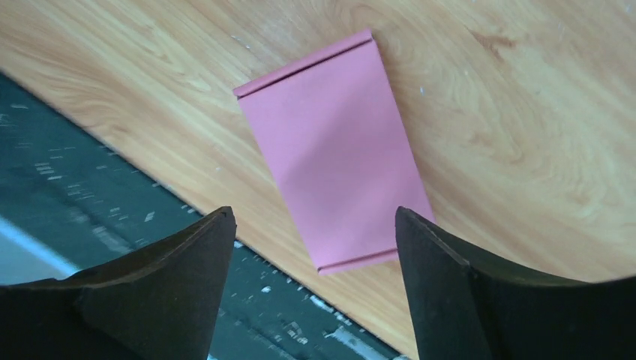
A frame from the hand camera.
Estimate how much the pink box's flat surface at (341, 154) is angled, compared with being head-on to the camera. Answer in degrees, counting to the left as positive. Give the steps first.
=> Normal (right, down, forward): [-0.14, 0.34, -0.93]
Result: 4
